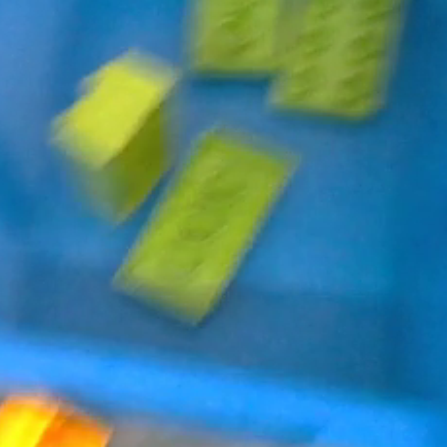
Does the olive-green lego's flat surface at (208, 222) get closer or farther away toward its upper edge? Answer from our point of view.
Farther away.
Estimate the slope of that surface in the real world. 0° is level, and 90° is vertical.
4 degrees.
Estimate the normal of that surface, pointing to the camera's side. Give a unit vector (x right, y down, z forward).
x=0.10, y=-0.25, z=-0.96
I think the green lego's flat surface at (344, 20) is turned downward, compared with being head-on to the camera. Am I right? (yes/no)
No.
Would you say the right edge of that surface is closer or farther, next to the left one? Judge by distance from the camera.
Farther.
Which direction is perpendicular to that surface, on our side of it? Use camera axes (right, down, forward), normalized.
x=0.07, y=-0.23, z=-0.97
